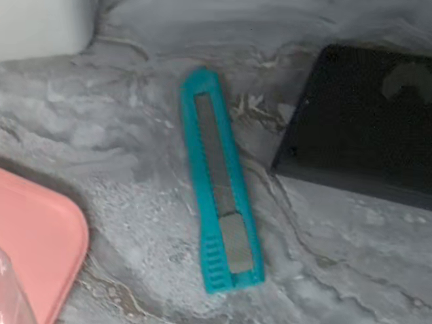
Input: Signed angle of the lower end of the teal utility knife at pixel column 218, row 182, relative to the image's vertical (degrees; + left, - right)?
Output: -11
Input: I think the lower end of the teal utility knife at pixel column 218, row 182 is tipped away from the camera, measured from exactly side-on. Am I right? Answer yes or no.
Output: No.
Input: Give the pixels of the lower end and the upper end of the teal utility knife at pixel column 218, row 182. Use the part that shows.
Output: column 239, row 289 and column 196, row 69
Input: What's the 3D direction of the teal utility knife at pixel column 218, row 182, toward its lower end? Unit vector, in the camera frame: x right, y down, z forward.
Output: x=0.24, y=0.90, z=-0.36
